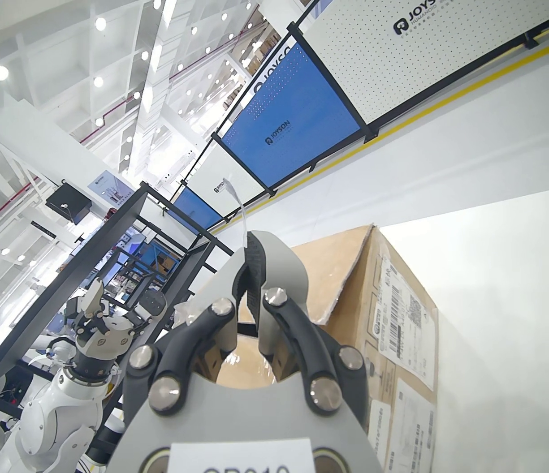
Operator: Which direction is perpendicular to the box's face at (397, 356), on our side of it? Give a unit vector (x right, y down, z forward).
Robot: [0.64, -0.23, -0.73]
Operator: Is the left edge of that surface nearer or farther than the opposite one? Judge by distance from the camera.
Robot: nearer
